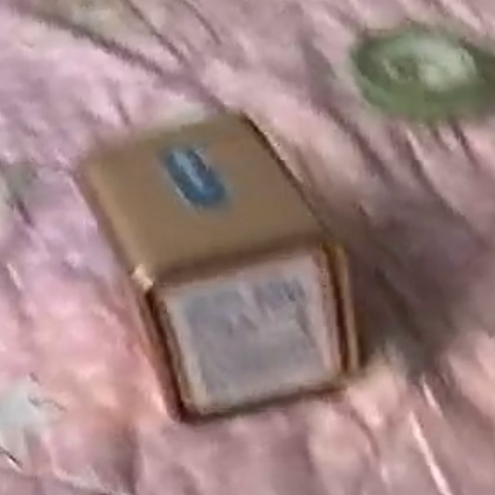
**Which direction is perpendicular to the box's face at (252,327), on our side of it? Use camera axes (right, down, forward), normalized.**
[0.31, 0.53, -0.79]

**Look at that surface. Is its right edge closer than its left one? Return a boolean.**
false

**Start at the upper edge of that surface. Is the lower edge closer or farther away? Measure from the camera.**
farther away

